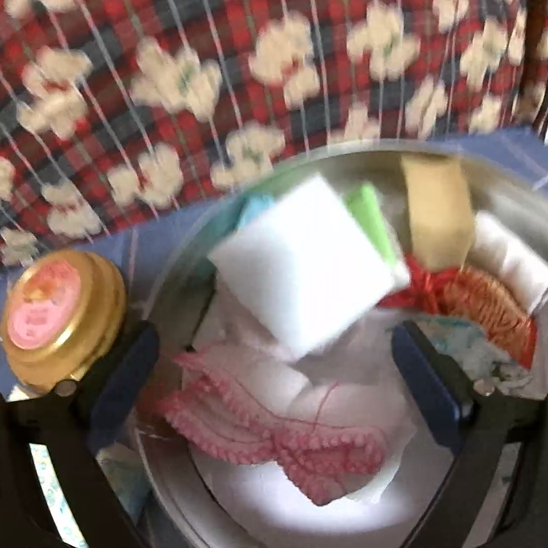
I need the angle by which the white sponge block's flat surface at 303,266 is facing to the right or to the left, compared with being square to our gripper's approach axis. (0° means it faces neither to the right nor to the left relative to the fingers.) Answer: To the right by 2 deg.
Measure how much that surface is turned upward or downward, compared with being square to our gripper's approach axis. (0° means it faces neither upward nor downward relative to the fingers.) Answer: Upward by 12 deg.
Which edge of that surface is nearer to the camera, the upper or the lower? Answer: The upper edge.
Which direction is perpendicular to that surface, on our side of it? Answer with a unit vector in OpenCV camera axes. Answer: [0.04, 0.16, -0.99]
